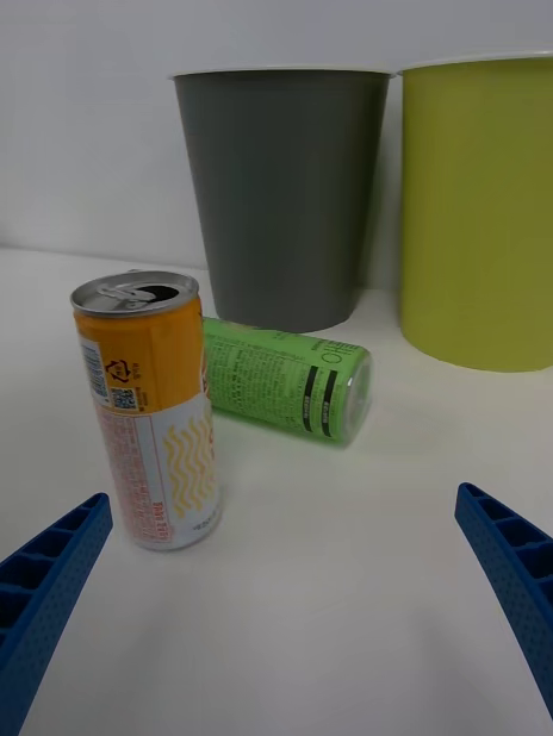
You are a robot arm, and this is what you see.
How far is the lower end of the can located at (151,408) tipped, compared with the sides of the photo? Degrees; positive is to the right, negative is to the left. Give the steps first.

Ends: lower (177,547); upper (127,272)
Result: 10

